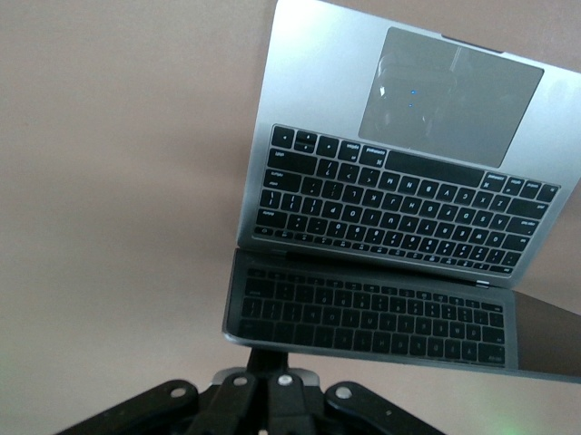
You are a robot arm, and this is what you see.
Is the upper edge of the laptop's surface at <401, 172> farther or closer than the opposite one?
closer
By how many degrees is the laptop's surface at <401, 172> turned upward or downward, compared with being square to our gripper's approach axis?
20 degrees downward
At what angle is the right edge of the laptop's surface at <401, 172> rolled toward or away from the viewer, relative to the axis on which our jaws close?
4 degrees away from the viewer
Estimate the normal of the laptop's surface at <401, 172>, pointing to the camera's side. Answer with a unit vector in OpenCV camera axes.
[0.06, 0.41, -0.91]
